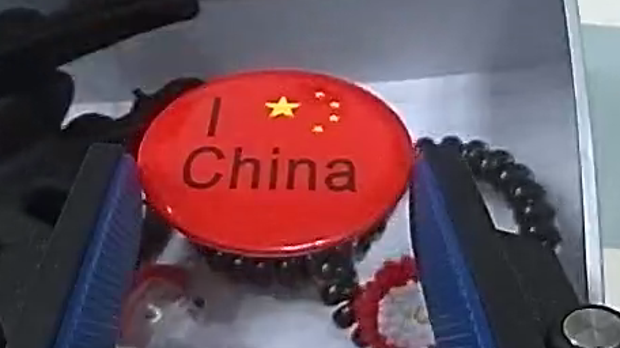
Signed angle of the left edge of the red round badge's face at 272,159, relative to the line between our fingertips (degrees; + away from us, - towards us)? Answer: -1
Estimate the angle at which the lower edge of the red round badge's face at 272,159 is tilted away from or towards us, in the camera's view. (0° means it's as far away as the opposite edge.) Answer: 31° towards
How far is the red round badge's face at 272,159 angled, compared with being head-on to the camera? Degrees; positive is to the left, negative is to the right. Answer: 0
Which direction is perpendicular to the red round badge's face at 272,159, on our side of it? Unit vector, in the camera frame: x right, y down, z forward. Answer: [0.04, -0.49, -0.87]
